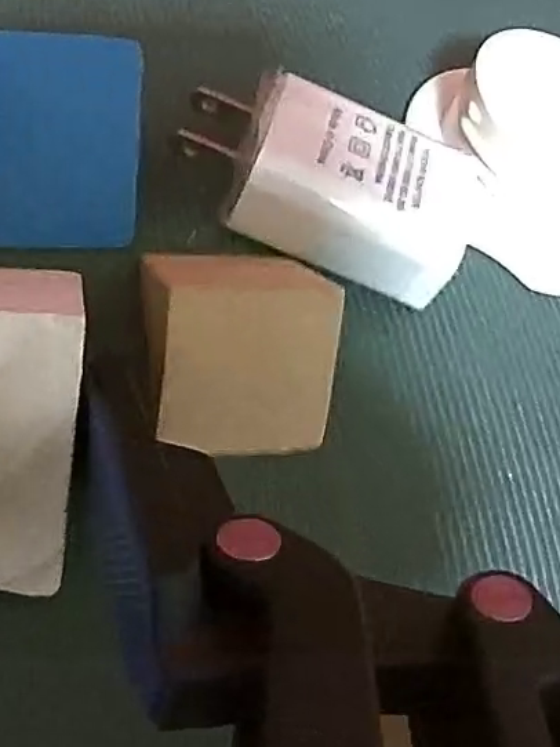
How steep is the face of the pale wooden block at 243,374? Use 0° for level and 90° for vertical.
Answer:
47°.
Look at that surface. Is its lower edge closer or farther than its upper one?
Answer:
Farther.
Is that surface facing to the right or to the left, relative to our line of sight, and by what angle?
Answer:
17° to the right.
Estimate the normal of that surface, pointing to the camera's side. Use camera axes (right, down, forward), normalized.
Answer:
x=0.31, y=0.36, z=-0.88
